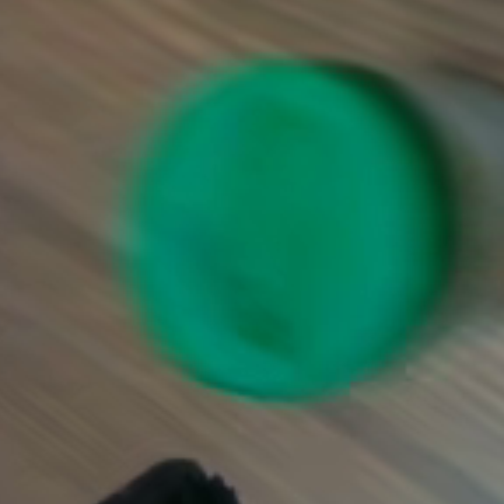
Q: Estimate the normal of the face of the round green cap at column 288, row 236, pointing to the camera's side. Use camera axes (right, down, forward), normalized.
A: (-0.54, 0.07, -0.84)
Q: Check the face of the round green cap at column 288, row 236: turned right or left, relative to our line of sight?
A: Left.
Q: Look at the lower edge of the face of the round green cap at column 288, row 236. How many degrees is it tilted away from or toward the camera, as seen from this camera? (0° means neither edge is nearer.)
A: 4 degrees away.
